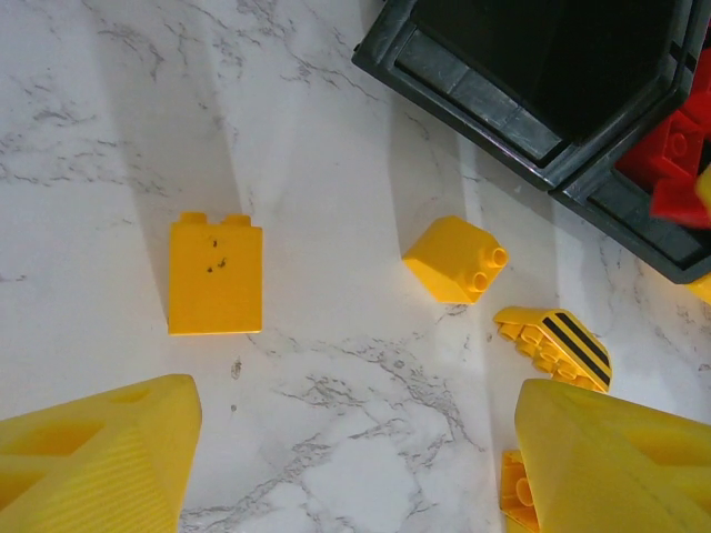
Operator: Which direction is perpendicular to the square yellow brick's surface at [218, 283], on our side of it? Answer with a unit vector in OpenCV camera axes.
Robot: x=0.39, y=-0.03, z=-0.92
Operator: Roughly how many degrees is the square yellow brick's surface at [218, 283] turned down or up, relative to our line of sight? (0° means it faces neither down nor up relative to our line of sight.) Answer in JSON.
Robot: {"direction": "none", "degrees": 0}
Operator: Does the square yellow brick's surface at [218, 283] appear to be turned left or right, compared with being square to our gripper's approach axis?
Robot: Right.
